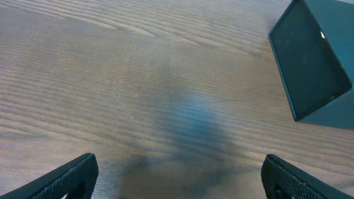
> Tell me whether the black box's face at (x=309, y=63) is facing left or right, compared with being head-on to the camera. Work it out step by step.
Normal (right, down, forward): x=-0.99, y=-0.14, z=-0.07
Result: Left
